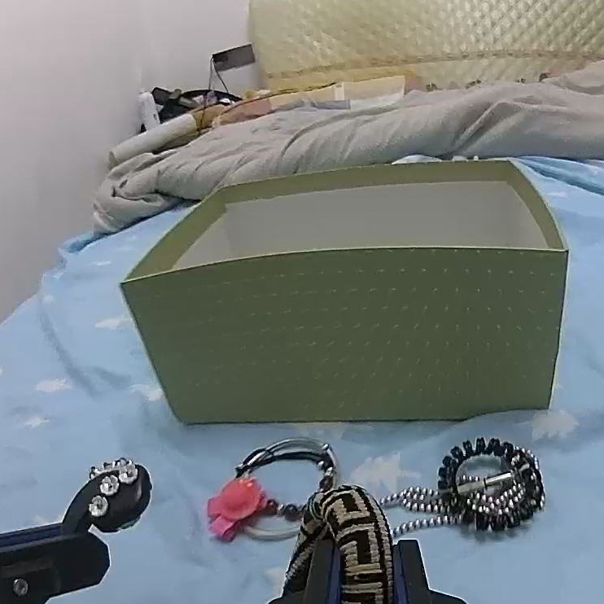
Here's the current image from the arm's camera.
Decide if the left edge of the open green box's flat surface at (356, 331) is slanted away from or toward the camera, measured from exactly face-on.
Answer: away from the camera
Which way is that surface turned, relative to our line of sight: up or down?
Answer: down
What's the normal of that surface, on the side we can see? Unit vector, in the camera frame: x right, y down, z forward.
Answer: x=-0.22, y=0.45, z=-0.86
